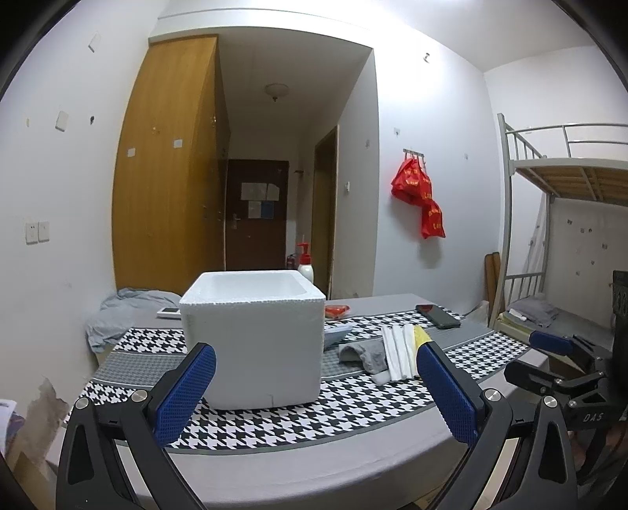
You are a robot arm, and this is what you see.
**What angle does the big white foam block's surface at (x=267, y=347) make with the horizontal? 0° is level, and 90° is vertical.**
89°

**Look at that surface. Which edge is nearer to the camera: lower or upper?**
the upper edge

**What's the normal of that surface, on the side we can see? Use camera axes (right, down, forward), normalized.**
x=0.27, y=0.13, z=-0.95

